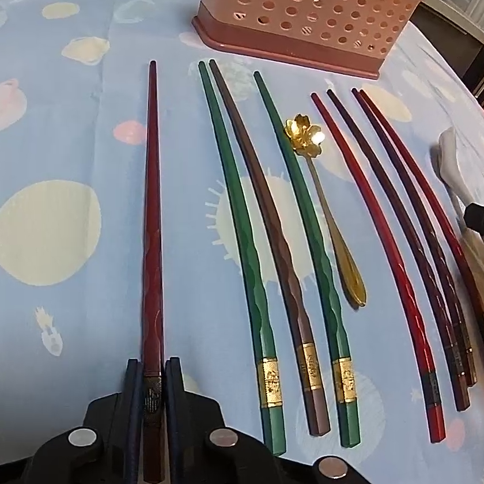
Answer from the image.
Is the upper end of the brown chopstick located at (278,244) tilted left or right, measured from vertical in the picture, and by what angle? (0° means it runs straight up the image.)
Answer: left by 16 deg
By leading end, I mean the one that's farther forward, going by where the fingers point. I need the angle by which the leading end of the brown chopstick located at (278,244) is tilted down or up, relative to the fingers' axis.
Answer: up by 52 deg
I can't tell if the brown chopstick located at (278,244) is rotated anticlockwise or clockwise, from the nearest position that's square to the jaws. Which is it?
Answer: anticlockwise
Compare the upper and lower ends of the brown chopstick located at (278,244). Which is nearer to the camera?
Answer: the lower end
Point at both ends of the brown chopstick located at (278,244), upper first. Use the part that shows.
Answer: (210,60) and (320,435)
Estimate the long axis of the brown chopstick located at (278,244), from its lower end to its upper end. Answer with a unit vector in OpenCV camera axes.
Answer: [-0.22, -0.88, 0.43]
